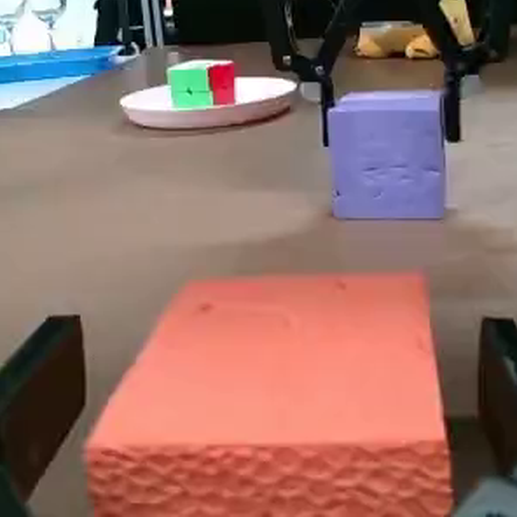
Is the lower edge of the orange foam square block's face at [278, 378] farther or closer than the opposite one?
closer
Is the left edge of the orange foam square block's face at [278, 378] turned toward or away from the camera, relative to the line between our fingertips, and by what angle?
away by 4°
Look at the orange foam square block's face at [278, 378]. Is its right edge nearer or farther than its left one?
nearer
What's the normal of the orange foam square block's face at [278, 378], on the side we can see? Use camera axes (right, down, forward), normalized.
(-0.10, -0.91, -0.40)
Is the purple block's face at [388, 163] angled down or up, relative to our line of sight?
down
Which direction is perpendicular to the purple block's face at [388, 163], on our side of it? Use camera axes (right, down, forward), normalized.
(-0.26, 0.42, -0.87)
